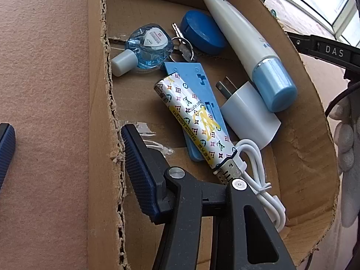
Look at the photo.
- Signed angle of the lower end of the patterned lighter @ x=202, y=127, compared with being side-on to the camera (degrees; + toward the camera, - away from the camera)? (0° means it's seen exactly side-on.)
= 0
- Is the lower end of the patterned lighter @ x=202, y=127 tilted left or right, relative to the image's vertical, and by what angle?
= 36 degrees right
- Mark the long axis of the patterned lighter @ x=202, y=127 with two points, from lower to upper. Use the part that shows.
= x=237, y=179 and x=163, y=77
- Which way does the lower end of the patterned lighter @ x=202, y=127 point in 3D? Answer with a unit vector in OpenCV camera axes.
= [0.60, 0.80, -0.03]
